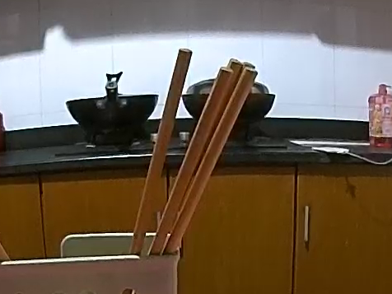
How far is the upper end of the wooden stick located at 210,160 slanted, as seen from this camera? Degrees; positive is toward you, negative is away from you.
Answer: 20
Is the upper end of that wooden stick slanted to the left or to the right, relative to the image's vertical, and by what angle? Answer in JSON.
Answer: {"direction": "right", "degrees": 24}
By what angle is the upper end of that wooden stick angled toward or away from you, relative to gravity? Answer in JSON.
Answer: {"direction": "toward", "degrees": 17}
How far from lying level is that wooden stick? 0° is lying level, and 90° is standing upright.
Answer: 63 degrees
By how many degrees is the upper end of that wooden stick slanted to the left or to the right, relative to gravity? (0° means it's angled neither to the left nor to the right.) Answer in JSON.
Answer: {"direction": "right", "degrees": 23}
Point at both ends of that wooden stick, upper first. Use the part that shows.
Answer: 251,66 and 169,254
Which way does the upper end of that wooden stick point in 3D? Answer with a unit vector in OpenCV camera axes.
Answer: (0.36, -0.88, -0.31)
